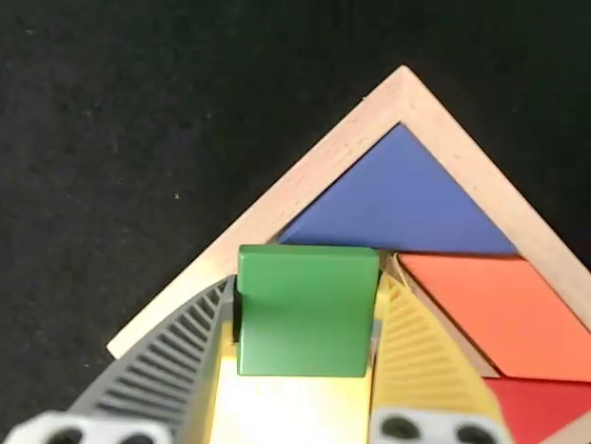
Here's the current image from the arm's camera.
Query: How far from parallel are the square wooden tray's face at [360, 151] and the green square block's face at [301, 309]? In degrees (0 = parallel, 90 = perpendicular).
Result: 9 degrees.
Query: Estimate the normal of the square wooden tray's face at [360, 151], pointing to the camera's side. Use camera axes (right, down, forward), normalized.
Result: (-0.06, 0.19, -0.98)
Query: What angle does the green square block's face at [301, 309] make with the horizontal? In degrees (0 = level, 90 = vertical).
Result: 8 degrees.
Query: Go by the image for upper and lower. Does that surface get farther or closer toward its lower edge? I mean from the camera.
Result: Farther.
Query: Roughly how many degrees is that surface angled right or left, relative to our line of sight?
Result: 5 degrees right.
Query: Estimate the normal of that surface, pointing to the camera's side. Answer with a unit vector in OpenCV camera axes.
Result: (0.07, 0.27, -0.96)
